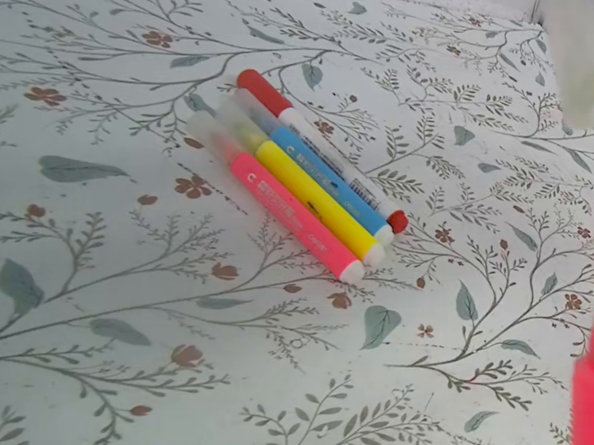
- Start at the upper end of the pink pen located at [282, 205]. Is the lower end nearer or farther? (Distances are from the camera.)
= Nearer.
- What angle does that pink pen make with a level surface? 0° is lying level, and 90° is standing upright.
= 3 deg.
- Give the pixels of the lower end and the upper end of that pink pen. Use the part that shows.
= [358, 280] and [192, 114]
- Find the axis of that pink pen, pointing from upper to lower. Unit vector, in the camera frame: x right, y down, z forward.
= x=0.54, y=0.60, z=-0.59
